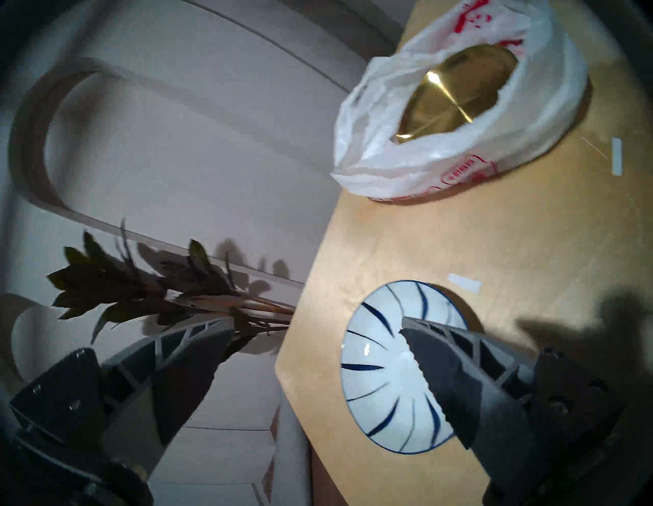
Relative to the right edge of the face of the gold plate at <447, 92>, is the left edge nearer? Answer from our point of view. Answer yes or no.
no
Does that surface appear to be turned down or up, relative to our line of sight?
up
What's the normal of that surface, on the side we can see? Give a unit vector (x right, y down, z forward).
[-0.80, -0.14, -0.59]
